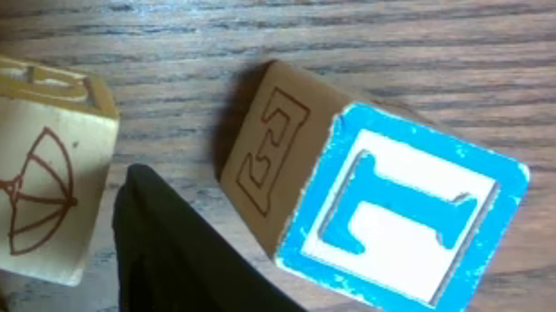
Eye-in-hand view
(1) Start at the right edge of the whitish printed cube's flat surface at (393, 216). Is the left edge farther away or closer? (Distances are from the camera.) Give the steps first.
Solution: Normal (right, down, forward): (0.33, 0.29, -0.90)
Result: closer
